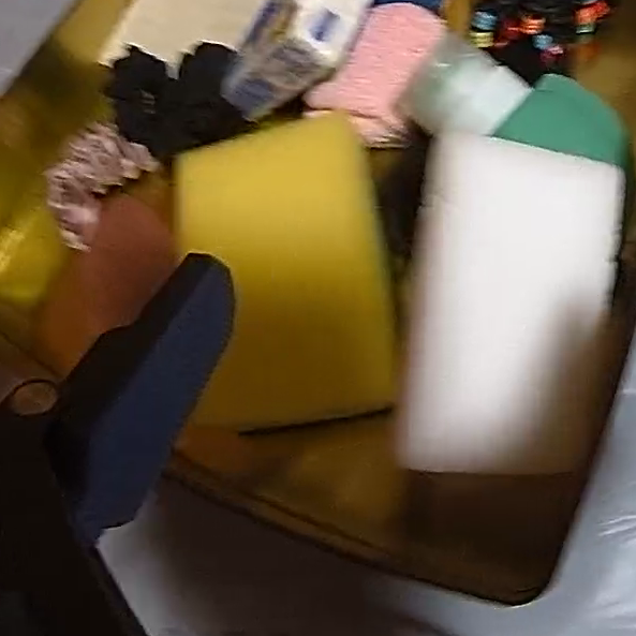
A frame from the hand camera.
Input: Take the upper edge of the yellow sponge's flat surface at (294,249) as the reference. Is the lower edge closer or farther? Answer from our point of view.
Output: closer
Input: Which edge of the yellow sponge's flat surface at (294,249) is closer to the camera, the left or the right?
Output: right
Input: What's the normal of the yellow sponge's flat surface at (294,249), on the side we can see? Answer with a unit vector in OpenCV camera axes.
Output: [-0.37, -0.18, -0.91]
